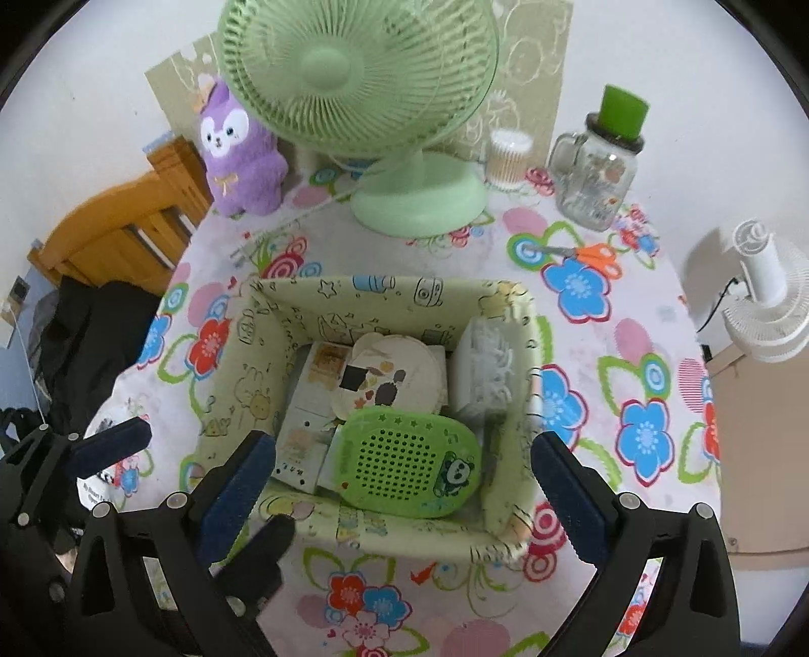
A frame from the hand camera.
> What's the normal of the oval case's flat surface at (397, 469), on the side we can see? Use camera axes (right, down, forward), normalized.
[0.04, -0.05, -1.00]
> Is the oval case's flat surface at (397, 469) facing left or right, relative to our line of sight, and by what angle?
Right by 1°.
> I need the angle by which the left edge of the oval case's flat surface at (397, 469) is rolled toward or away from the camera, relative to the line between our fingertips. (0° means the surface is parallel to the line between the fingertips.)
Toward the camera by 2°.
